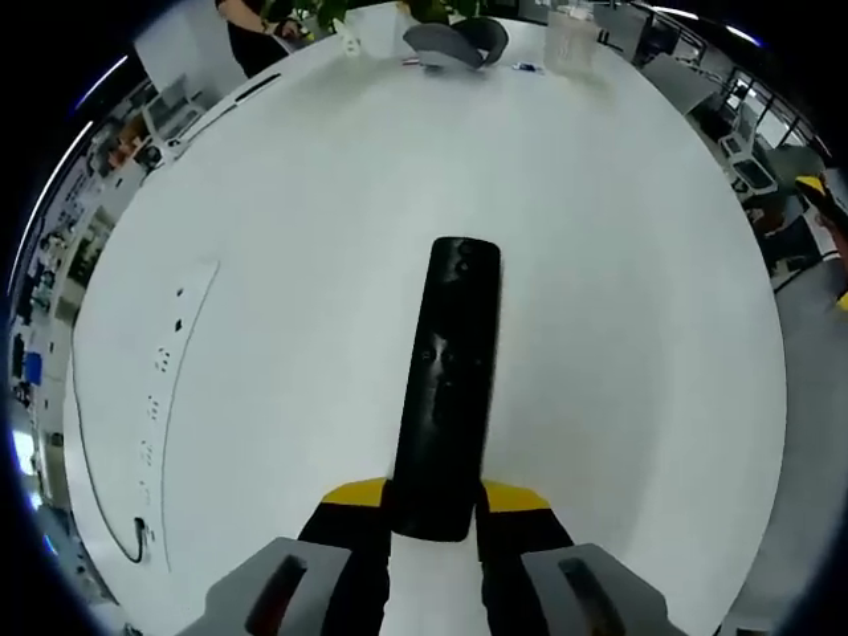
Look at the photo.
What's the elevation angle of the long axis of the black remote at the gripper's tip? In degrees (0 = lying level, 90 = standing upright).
1°
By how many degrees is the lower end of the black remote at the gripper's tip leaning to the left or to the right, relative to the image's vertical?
to the left by 8°
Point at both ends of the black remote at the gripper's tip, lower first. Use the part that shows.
426,539 and 467,238
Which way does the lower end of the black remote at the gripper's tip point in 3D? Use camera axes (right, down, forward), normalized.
(-0.15, 0.94, -0.32)
